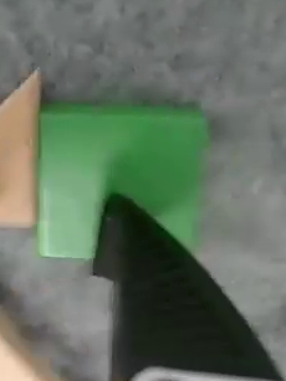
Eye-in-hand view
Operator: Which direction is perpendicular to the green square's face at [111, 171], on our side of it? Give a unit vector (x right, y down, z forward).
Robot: (0.06, 0.38, -0.92)
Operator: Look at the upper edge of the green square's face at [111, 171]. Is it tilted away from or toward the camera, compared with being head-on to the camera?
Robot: Toward
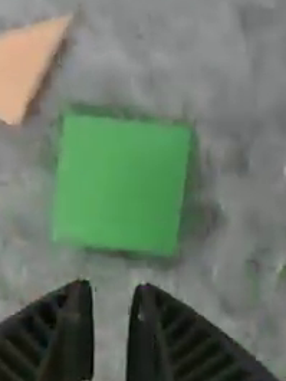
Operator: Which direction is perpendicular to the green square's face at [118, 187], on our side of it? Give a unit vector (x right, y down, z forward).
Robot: (0.06, 0.02, -1.00)
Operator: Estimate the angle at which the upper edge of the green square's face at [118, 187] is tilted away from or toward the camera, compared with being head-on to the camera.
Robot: 1° toward
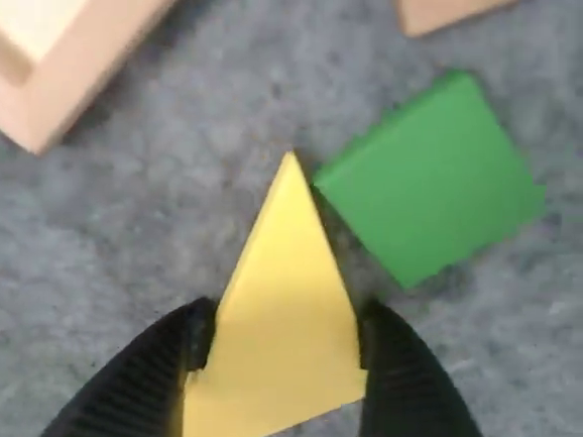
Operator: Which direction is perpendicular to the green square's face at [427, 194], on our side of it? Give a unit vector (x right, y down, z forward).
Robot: (0.04, 0.38, -0.92)
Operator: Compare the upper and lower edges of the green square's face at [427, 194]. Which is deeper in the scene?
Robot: Lower
